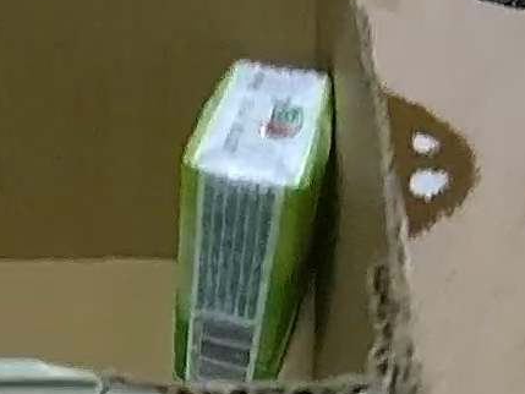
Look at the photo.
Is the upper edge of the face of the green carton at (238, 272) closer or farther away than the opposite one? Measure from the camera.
Closer
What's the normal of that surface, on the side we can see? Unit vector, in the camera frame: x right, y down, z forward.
(-0.14, 0.59, -0.80)
